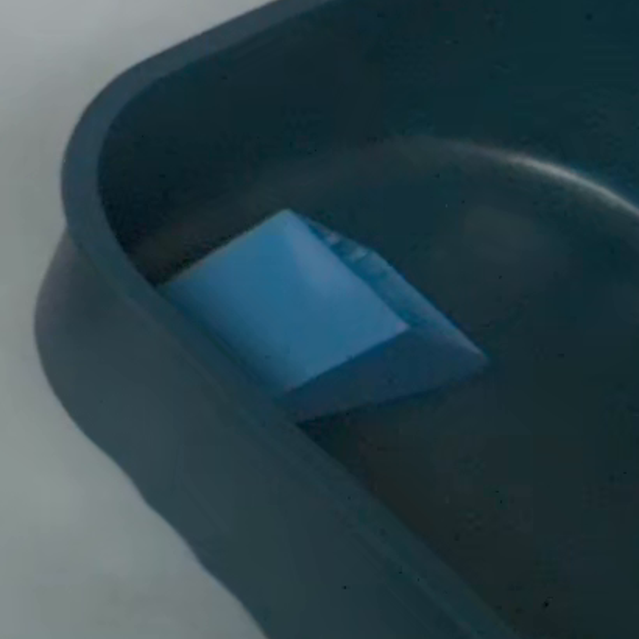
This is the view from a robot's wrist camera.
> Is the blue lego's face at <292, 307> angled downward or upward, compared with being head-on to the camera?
up
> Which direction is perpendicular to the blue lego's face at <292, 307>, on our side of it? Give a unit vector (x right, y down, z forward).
(-0.20, -0.15, -0.97)
